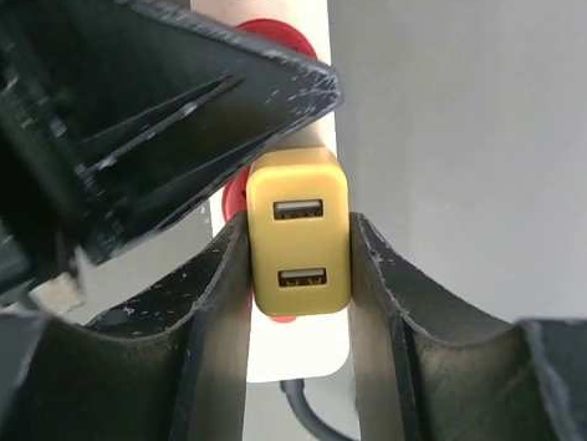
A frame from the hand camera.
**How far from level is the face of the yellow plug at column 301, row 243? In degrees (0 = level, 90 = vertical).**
7 deg

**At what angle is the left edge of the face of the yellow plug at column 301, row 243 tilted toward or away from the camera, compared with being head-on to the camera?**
Toward the camera by 2 deg

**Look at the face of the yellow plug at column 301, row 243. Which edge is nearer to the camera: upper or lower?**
The upper edge

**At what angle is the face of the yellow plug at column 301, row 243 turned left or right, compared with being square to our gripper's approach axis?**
Right by 4 deg

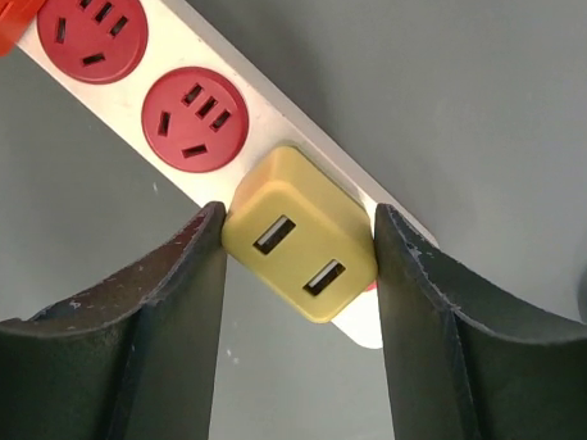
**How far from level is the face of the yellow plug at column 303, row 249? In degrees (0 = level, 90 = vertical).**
3 deg

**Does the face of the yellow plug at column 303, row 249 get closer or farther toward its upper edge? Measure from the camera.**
Closer

